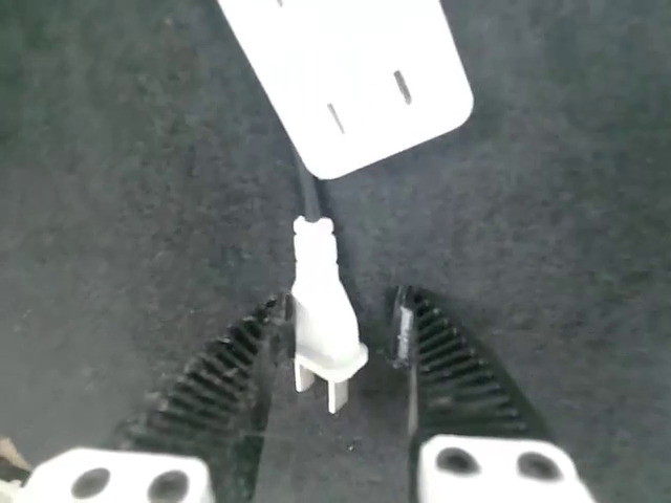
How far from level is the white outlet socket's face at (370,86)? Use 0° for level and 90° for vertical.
5°
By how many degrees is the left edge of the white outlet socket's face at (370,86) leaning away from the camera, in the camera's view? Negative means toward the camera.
7
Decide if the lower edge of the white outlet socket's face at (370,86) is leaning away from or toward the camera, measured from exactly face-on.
away
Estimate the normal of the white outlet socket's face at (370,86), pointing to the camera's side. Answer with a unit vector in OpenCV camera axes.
x=-0.19, y=0.59, z=-0.79
